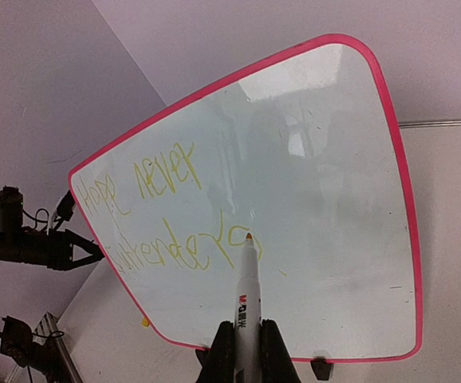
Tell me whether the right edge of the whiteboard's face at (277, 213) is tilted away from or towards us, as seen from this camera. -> Towards
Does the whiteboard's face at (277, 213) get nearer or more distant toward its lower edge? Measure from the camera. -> More distant
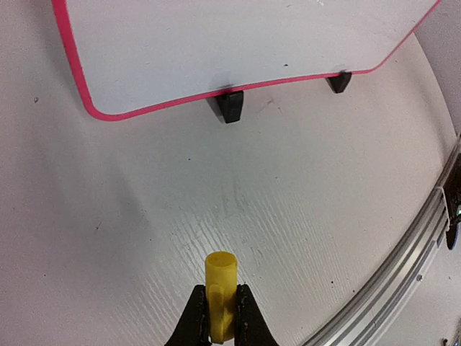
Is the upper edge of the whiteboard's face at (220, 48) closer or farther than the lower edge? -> Closer
